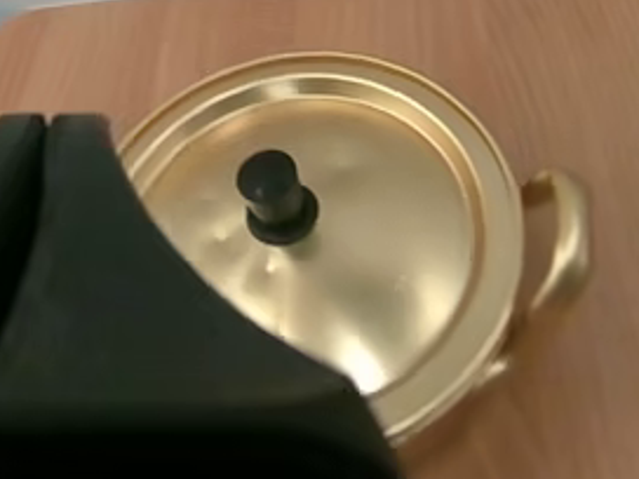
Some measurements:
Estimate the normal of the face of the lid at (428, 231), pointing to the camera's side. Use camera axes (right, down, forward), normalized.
(-0.18, -0.57, -0.80)
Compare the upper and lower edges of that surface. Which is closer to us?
lower
